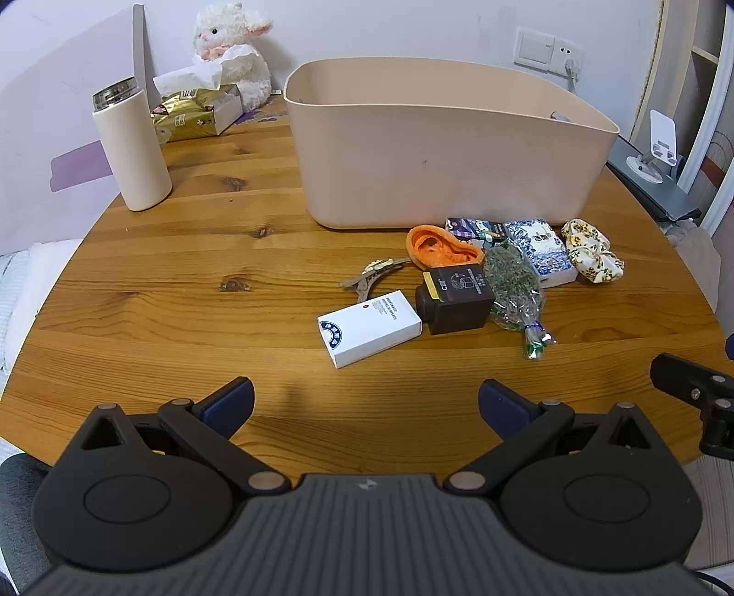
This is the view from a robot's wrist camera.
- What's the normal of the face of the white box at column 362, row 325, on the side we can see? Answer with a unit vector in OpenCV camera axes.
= [-0.01, -0.63, -0.78]
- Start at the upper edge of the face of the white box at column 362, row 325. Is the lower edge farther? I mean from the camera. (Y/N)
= N
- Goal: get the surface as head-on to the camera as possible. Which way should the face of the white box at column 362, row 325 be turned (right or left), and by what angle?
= turn it 2 degrees right
